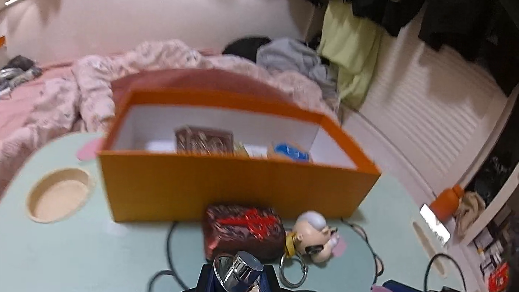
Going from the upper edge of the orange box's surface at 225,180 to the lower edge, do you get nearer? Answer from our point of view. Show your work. Normal (right, down, forward): (0.26, 0.56, -0.79)
Result: no
